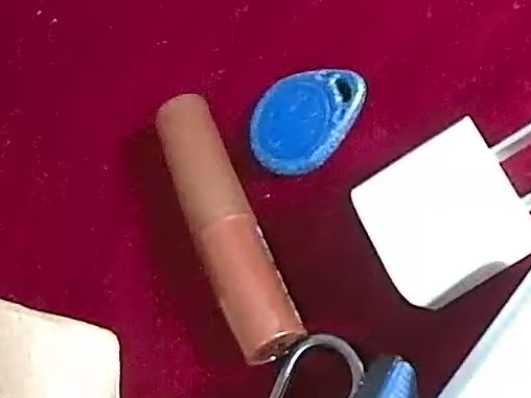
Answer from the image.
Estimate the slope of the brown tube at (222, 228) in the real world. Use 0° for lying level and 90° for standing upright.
1 degree

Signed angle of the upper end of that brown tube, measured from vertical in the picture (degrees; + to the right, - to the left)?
-22

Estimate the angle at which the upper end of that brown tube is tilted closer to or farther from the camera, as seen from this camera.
farther by 28 degrees

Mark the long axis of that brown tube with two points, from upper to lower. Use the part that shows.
(176, 97) and (279, 356)

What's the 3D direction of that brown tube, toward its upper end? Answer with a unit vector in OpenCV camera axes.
x=-0.36, y=-0.81, z=0.47

